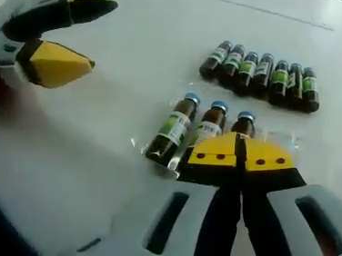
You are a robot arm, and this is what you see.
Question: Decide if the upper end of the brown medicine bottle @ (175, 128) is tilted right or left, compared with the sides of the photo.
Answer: Right.

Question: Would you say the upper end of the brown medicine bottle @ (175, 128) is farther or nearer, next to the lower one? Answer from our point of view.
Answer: Farther.

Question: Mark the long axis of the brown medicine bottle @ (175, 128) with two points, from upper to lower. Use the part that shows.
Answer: (195, 94) and (154, 162)

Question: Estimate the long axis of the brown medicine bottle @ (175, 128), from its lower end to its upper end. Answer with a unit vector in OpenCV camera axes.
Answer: (0.47, -0.72, 0.51)

